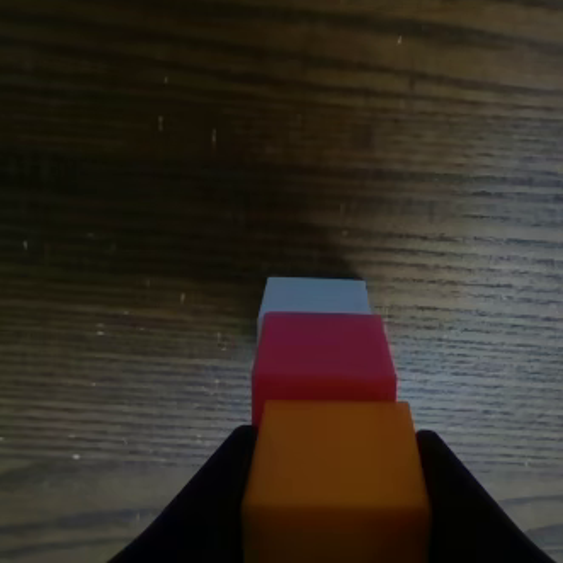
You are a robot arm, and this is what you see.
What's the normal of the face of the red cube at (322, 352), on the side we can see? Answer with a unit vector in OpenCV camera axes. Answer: x=-0.02, y=-0.90, z=-0.44
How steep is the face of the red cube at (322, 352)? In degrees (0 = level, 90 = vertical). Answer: 83°
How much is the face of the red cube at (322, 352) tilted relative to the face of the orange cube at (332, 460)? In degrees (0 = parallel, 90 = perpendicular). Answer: 4°
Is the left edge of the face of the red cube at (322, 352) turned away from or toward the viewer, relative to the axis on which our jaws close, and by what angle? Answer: 2° toward
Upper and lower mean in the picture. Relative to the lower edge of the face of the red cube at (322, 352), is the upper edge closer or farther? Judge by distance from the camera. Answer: farther
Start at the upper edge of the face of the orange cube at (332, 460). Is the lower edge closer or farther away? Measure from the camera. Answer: closer
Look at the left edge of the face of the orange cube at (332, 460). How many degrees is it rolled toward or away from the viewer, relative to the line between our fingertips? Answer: 2° toward
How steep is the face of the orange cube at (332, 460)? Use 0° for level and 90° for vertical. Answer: 79°
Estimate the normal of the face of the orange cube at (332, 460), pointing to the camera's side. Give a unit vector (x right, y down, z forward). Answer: x=-0.03, y=-0.86, z=-0.50
